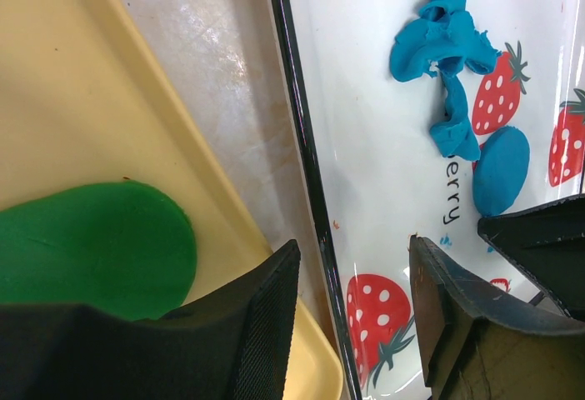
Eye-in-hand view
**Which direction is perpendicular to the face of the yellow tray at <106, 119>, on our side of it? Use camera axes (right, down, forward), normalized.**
(0.47, 0.27, -0.84)

